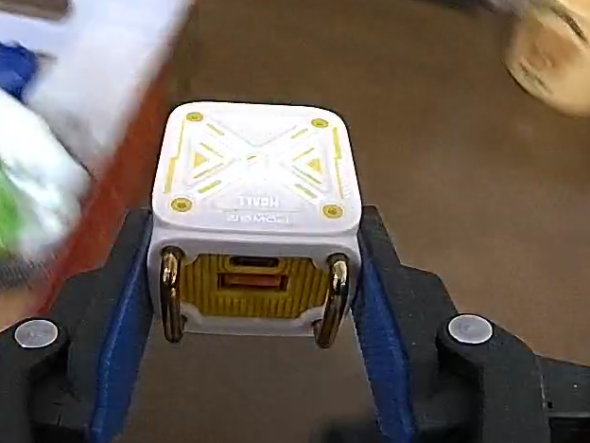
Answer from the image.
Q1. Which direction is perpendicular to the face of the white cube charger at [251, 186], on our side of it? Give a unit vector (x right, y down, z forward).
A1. (0.07, -0.66, -0.75)

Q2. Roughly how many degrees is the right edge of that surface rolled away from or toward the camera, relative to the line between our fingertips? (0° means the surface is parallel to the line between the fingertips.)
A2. away by 1°

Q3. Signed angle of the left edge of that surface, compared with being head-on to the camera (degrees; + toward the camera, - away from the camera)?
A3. 2

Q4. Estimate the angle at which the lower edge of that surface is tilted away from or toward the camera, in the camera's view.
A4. toward by 45°

